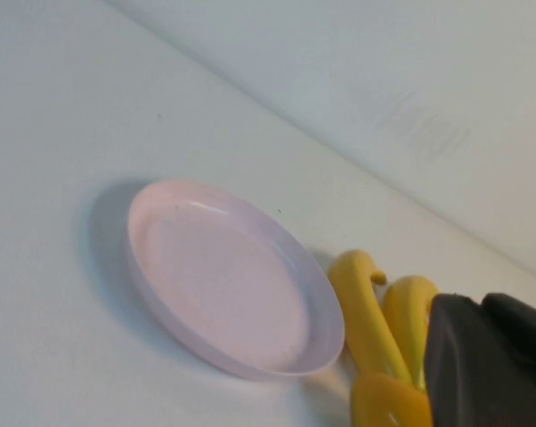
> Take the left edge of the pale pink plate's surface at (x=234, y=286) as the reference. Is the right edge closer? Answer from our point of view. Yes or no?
no
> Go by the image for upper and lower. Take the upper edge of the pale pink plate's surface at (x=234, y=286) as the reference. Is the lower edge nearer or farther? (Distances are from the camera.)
nearer
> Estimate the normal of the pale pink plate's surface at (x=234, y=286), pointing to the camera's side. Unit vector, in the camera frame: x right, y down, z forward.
[0.56, -0.70, -0.45]
